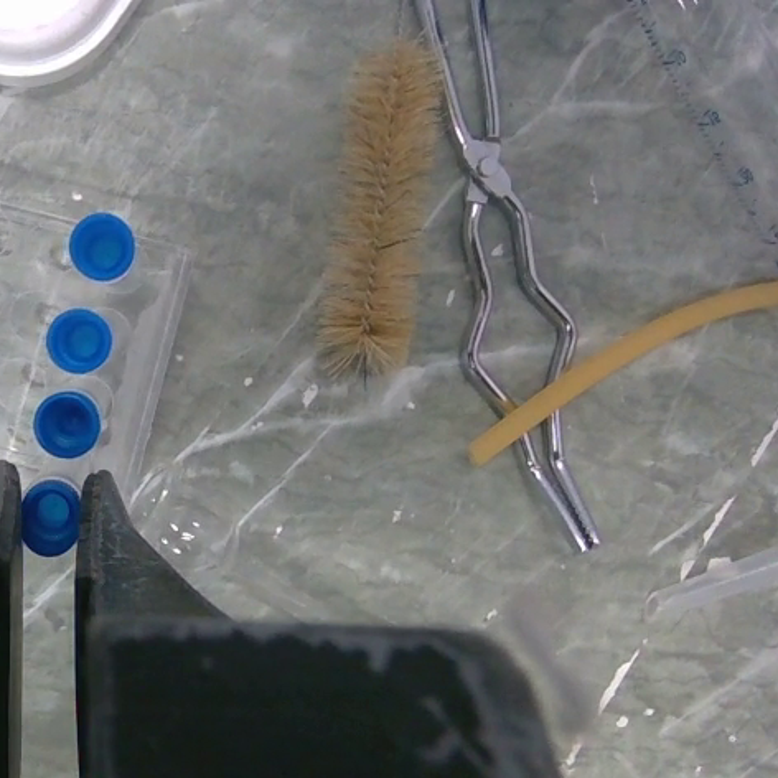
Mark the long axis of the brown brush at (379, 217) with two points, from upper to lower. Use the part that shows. (398, 40) and (362, 376)
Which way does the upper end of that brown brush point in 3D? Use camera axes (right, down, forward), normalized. x=0.10, y=-0.99, z=-0.02
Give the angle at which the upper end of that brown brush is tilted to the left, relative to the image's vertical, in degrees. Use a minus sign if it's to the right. -6
